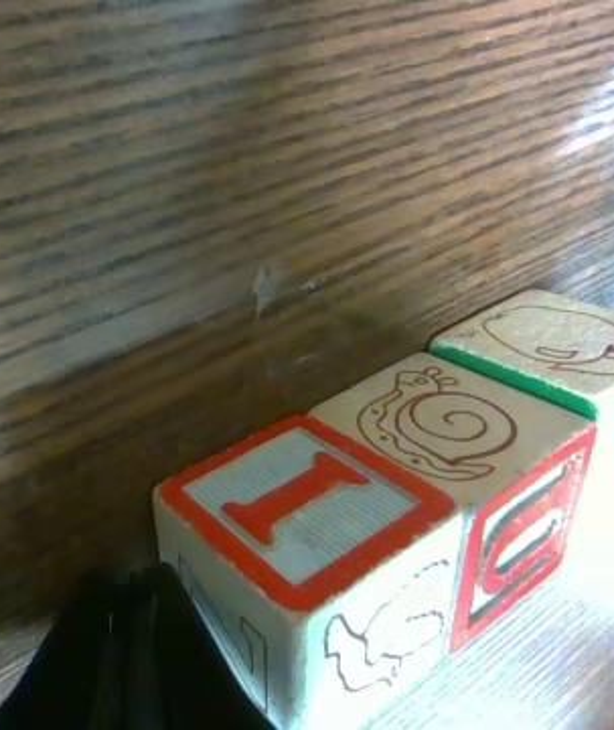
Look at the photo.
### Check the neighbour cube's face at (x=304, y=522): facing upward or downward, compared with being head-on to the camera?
Up.

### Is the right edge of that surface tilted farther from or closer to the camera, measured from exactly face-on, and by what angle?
Farther by 5 deg.

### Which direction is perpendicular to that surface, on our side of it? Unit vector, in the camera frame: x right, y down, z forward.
(0.05, -0.83, -0.55)

